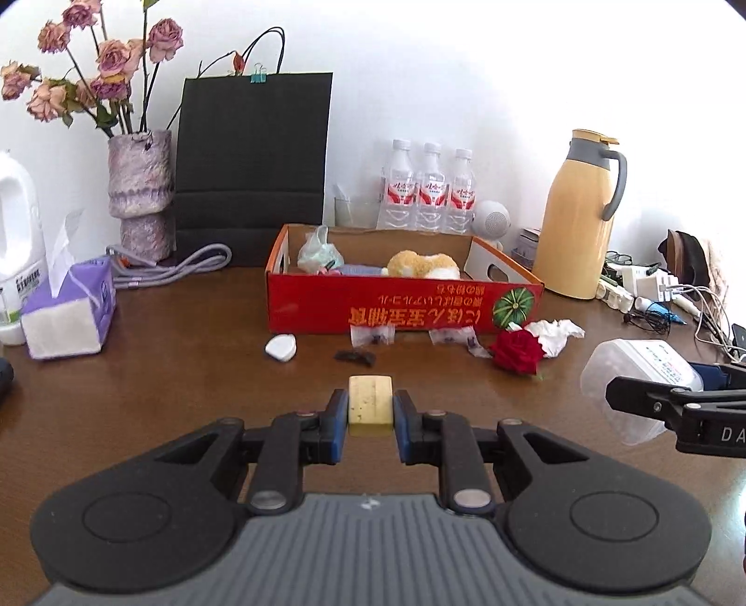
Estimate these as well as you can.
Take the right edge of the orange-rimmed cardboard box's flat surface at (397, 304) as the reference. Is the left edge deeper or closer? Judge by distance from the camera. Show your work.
Normal (right, down, forward): x=0.15, y=0.46, z=-0.88
Result: Closer
